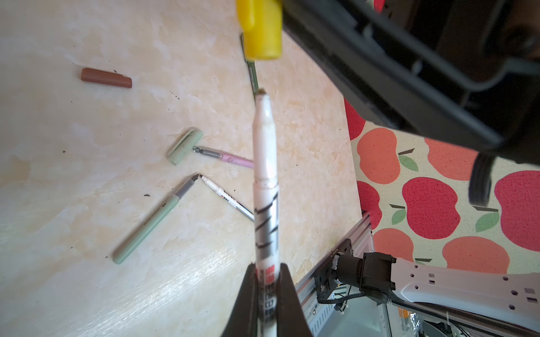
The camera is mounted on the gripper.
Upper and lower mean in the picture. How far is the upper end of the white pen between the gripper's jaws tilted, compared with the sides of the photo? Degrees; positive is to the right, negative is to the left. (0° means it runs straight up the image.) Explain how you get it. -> Ends: upper (262, 88); lower (270, 336)
Result: -2
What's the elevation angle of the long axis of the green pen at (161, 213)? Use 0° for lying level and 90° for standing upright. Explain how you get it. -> Ends: upper (198, 174); lower (114, 262)
Axis, lower to upper (right, down, forward): [0.50, -0.68, 0.54]
Up: [0.71, -0.10, -0.69]
Result: 3°
